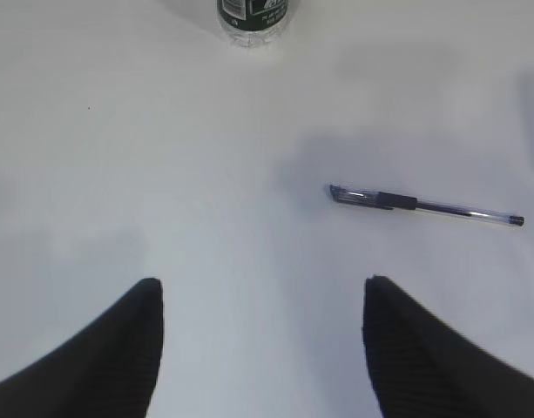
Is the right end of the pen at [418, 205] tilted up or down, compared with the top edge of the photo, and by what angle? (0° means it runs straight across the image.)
8 degrees down
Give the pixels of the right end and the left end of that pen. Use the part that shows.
[524, 220] and [328, 192]
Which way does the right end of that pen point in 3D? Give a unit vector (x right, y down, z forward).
(0.99, 0.14, 0.04)
